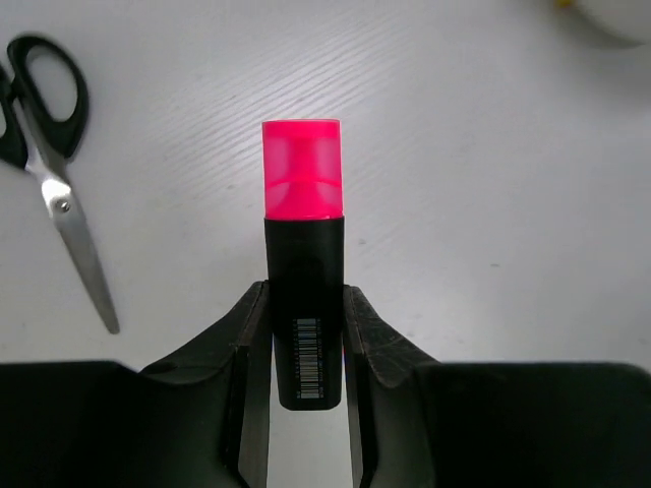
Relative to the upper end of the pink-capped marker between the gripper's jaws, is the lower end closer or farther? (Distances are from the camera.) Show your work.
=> Ends: lower x=309, y=409; upper x=304, y=120
Axis, upper to lower (right, down, forward): x=0.01, y=0.99, z=0.14
Result: farther
